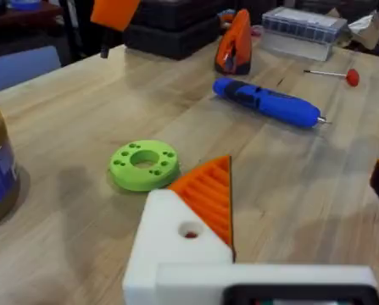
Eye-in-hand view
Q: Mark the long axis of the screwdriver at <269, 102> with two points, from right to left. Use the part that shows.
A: <326, 123> and <214, 82>
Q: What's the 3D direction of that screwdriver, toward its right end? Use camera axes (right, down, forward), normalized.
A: x=0.76, y=0.38, z=-0.52
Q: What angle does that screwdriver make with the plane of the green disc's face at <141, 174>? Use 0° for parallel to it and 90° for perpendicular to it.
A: 1 degree
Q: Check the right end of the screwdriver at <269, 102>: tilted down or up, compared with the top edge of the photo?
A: Down
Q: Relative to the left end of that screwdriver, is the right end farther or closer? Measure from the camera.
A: Closer
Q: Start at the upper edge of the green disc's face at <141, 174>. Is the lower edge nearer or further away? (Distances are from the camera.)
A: Nearer
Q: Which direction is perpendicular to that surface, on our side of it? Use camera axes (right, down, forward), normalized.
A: x=-0.02, y=-0.78, z=-0.62
